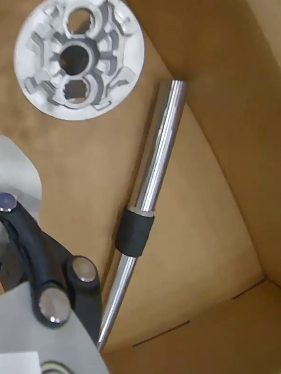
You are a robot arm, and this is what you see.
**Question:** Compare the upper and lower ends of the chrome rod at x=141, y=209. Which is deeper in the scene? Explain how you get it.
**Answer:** Ends: upper x=174, y=79; lower x=97, y=348
Axis, lower to upper (right, down, forward): x=0.27, y=-0.93, z=-0.25
Result: the lower end

